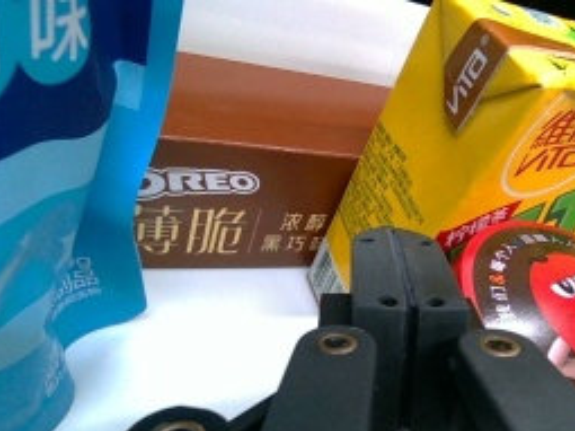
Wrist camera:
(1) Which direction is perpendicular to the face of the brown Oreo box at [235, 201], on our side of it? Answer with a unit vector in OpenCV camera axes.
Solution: [0.22, 0.68, -0.70]
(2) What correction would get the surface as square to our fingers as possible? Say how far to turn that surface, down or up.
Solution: turn it up by 35°
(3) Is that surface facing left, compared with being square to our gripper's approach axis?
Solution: no
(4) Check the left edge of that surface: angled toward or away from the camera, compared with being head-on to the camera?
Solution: toward
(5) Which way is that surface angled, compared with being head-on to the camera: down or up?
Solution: down
